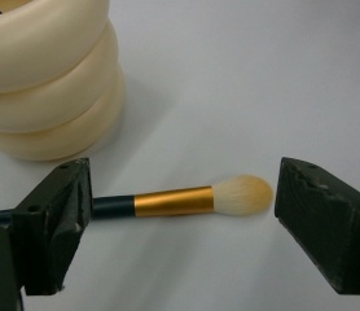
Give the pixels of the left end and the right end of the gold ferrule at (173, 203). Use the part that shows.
(134, 207) and (213, 198)
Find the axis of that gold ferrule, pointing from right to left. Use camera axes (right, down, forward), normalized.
[-0.99, 0.11, -0.03]
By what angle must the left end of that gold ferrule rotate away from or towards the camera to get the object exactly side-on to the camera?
0°
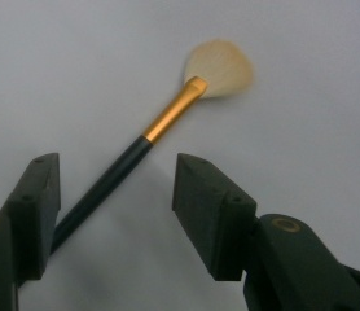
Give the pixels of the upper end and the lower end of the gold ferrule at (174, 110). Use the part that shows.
(203, 79) and (147, 139)
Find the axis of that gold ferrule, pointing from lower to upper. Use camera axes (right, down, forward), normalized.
[0.65, -0.73, 0.23]
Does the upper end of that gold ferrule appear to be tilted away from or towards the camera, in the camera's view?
away
